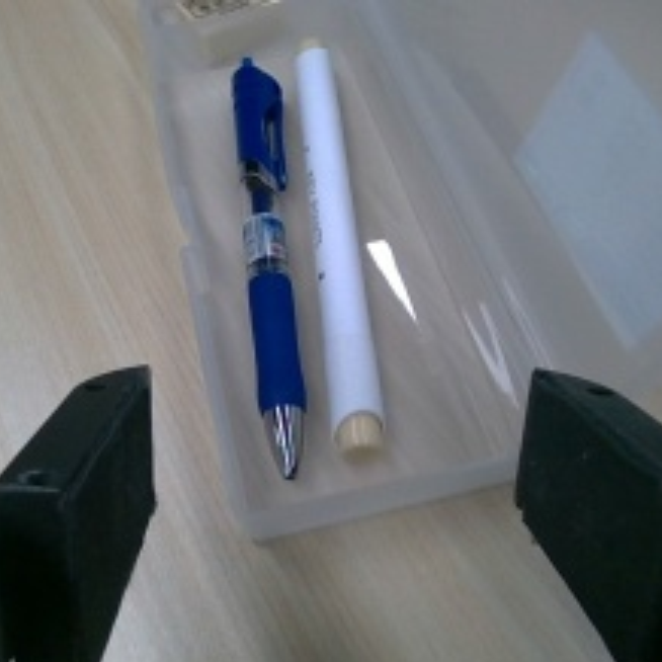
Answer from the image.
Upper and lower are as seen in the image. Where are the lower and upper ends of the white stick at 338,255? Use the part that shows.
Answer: 363,453 and 310,40
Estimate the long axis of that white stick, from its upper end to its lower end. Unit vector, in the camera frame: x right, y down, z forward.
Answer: x=0.10, y=0.85, z=-0.53
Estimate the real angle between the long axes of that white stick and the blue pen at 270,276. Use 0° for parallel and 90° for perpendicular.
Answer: 1°
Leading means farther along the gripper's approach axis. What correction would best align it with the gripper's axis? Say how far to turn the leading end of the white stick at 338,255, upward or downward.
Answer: turn it 43° down
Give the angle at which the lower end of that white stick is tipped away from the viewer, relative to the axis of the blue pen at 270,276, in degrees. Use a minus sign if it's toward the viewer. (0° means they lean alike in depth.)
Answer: 0
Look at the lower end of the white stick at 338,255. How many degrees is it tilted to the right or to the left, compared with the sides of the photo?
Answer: 7° right
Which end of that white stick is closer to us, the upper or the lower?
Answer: lower
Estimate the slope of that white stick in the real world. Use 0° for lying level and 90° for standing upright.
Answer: 0°
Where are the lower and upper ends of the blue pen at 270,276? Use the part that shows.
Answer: 285,478 and 254,58
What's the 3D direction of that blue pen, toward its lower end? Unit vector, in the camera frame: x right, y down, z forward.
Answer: x=0.10, y=0.84, z=-0.53
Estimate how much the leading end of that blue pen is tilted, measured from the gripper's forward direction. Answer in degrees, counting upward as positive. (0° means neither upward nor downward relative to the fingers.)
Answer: 43
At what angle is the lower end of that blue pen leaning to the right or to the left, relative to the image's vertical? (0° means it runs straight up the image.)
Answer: 4° right
